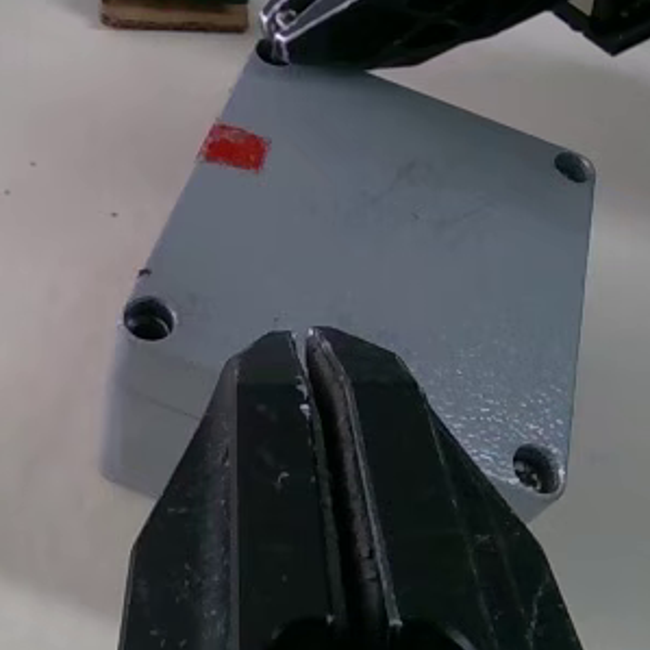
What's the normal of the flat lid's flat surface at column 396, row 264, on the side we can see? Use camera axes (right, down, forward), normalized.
x=0.27, y=-0.50, z=-0.83
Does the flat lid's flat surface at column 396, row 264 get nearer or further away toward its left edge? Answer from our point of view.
nearer
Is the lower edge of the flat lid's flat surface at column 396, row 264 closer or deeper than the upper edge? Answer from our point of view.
closer
